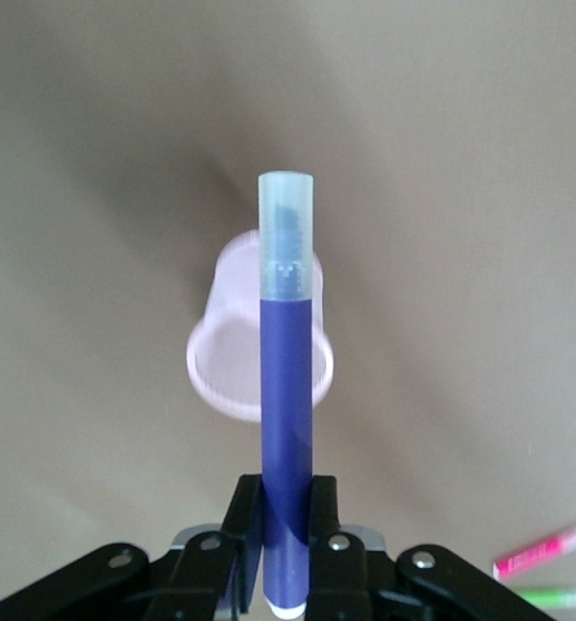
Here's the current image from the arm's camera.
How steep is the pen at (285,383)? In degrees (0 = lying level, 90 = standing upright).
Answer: 30 deg.
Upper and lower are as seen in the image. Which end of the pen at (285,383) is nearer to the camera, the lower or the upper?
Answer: Upper.
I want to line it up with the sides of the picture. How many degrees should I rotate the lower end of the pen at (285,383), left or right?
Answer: 0 deg.
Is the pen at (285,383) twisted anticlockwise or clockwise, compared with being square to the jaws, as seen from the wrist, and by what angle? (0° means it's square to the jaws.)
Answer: Clockwise by 2 deg.
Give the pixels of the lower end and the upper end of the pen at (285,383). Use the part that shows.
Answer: (284,619) and (286,172)
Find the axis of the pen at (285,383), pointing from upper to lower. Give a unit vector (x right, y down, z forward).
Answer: x=-0.01, y=0.99, z=0.10
